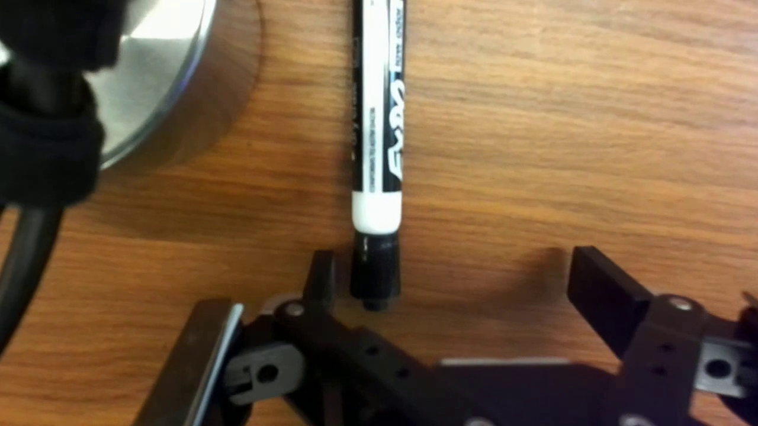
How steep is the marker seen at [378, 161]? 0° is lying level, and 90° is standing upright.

3 degrees.

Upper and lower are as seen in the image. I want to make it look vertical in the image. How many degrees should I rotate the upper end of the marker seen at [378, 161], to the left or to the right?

Turn it left by 1 degree.

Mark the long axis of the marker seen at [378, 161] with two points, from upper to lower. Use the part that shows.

[380, 0] and [376, 310]

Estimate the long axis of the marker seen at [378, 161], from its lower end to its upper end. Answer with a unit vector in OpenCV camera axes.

(0.02, -0.98, -0.21)

